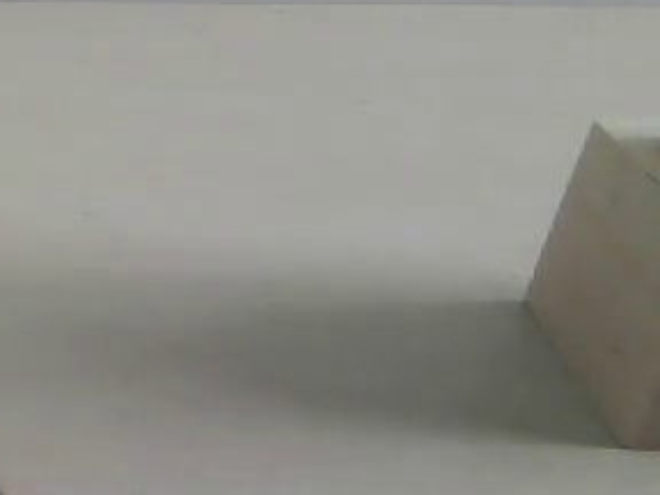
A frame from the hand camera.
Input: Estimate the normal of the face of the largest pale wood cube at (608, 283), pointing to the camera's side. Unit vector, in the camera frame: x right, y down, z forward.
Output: [-0.95, -0.03, -0.31]
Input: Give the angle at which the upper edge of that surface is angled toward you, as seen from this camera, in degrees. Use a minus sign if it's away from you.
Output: -3
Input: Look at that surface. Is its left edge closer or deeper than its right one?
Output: deeper
